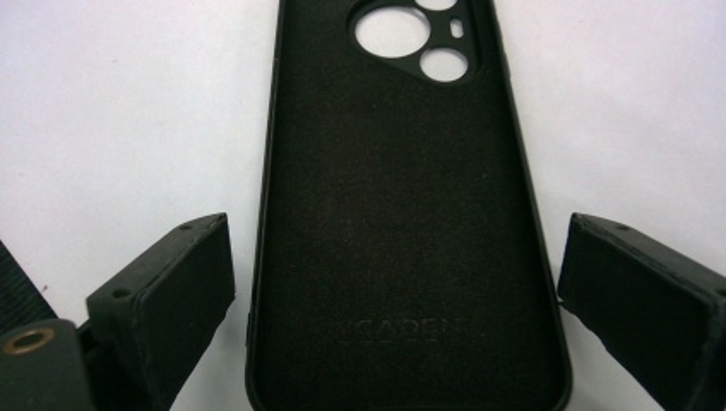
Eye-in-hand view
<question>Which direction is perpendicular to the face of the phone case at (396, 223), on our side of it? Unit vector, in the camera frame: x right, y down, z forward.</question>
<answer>[-0.02, -0.37, -0.93]</answer>
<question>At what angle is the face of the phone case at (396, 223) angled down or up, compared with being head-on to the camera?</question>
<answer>Up by 19 degrees.</answer>
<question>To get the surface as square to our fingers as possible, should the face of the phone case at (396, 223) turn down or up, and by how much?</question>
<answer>Turn it down by 40 degrees.</answer>
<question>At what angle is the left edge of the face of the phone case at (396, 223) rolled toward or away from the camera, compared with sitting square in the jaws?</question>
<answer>Away by 2 degrees.</answer>
